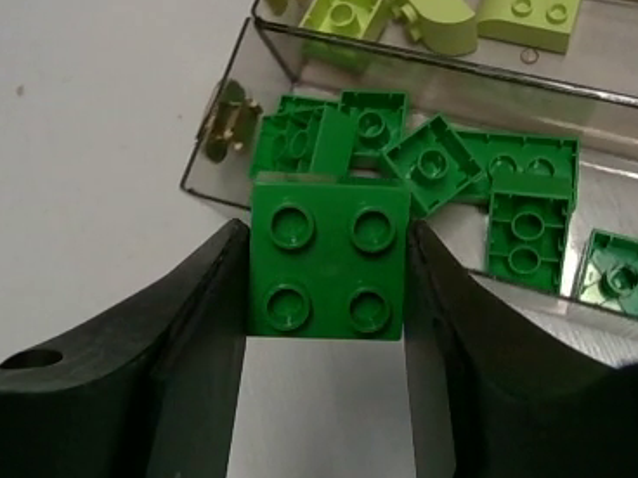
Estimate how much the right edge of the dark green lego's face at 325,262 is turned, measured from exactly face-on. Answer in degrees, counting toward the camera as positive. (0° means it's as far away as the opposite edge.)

3

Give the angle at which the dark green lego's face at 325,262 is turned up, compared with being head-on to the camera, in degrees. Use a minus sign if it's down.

-12

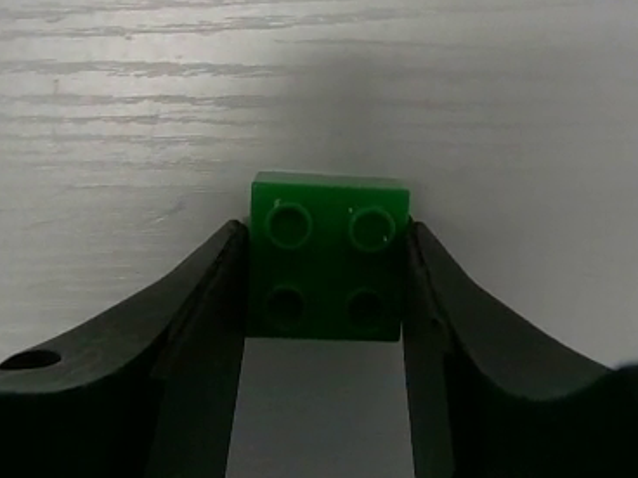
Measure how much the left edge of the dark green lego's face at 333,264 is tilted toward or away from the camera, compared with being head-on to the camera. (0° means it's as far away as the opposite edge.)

toward by 3 degrees

